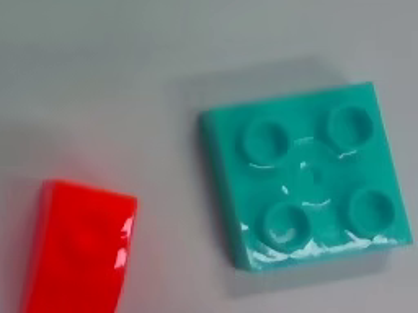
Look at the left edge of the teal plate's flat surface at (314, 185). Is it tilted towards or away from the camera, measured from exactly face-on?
Towards the camera
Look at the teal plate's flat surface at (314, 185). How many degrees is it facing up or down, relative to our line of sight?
0°
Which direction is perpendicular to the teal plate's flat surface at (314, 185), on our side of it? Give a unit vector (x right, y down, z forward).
(0.25, -0.02, -0.97)
